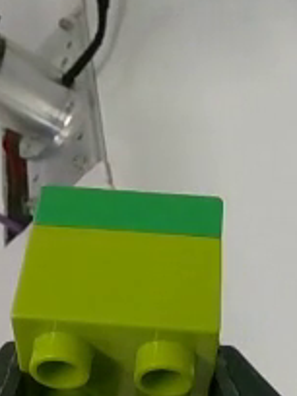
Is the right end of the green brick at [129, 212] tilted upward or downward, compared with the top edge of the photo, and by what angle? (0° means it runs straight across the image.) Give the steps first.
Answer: Ends: right [222, 219]; left [36, 205]
Result: Down by 4°.
